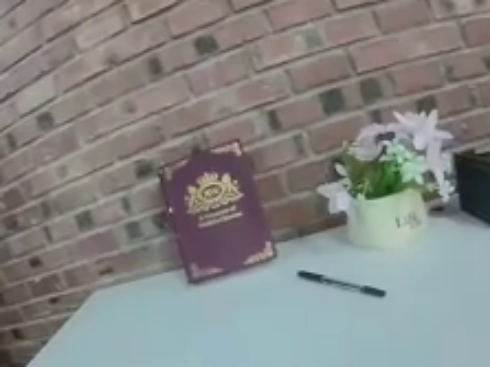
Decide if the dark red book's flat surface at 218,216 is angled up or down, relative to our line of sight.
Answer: Up.
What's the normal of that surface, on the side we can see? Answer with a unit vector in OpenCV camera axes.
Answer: (-0.05, -0.27, -0.96)
